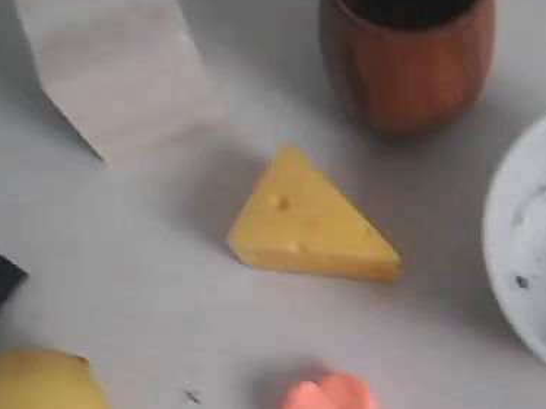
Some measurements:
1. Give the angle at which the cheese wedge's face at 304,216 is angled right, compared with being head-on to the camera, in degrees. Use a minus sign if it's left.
-6
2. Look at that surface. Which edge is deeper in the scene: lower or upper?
Upper
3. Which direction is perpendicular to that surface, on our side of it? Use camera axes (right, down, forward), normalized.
[-0.14, -0.32, -0.94]
